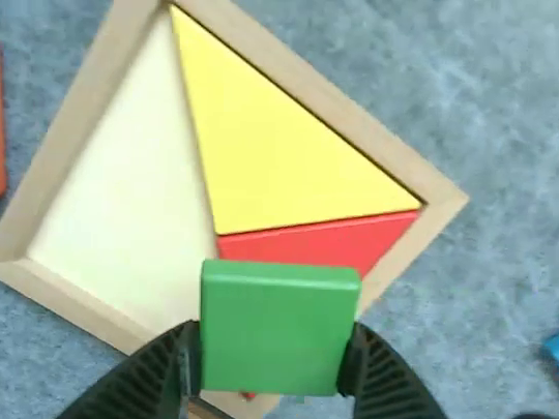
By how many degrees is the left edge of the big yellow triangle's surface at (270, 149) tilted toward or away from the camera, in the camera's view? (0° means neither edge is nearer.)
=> toward by 2 deg
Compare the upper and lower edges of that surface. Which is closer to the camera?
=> upper
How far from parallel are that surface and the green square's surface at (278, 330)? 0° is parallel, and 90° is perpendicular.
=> 5 deg
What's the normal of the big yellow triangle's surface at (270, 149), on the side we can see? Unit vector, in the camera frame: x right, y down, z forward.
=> (0.06, 0.28, -0.96)
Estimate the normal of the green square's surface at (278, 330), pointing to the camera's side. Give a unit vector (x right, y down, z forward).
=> (0.05, 0.36, -0.93)
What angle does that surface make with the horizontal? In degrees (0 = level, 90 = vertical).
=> 4 deg
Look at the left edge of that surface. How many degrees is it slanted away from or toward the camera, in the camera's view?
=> toward by 3 deg
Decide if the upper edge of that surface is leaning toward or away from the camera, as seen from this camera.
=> toward
